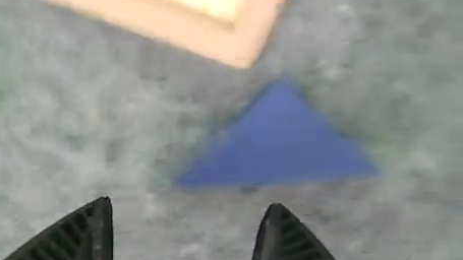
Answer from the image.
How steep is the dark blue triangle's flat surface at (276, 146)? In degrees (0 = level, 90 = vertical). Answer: 2 deg.
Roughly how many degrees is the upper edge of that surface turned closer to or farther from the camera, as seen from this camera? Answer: Closer to the camera by 23 deg.
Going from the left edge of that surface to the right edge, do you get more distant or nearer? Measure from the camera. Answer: More distant.
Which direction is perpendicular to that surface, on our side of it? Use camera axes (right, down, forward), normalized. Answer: [0.16, 0.34, -0.93]
